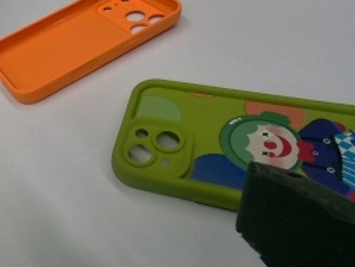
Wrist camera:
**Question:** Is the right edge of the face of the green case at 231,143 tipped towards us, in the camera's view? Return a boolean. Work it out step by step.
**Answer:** Normal (right, down, forward): x=0.16, y=-0.63, z=-0.76
Result: false

